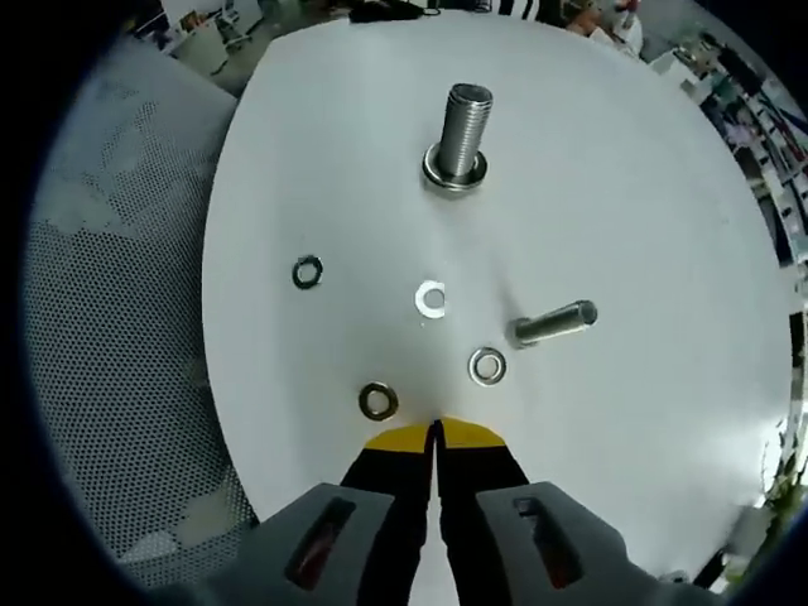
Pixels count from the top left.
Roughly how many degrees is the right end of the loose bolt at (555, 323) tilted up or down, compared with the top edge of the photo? up by 15 degrees
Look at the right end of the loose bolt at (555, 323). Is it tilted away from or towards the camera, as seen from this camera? towards
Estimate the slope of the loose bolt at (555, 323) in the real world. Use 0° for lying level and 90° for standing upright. 88 degrees
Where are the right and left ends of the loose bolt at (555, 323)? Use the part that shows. (597, 311) and (512, 334)
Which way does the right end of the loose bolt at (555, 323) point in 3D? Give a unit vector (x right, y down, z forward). (-0.05, -0.19, -0.98)
